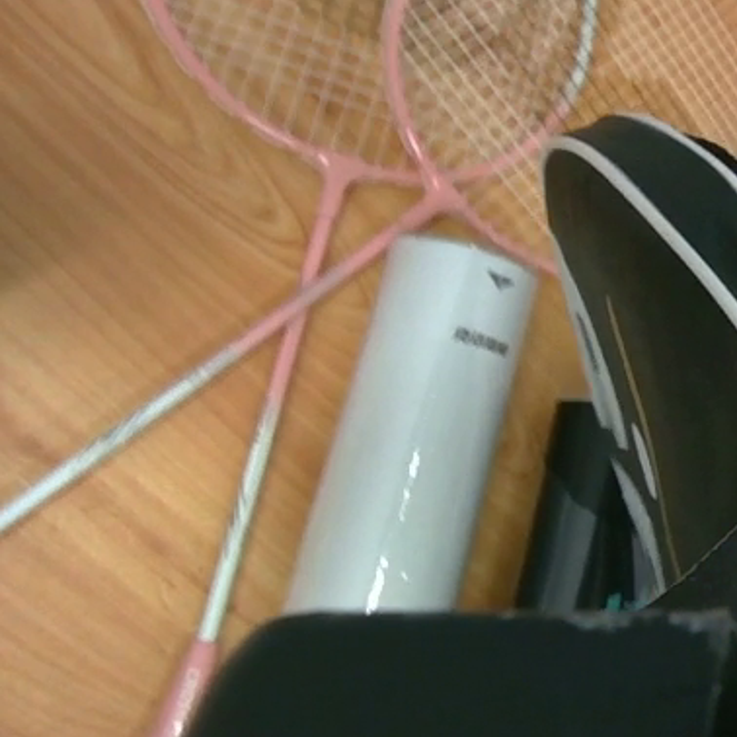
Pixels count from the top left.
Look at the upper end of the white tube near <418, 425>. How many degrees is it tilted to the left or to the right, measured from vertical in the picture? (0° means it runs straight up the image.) Right by 14 deg.
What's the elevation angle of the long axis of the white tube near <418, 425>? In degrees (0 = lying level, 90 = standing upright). 2 deg.
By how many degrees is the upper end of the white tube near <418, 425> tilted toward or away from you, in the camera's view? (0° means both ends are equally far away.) Away by 2 deg.
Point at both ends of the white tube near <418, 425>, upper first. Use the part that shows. <464, 243> and <368, 620>
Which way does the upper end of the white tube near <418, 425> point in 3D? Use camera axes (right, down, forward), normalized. x=0.23, y=-0.97, z=0.09
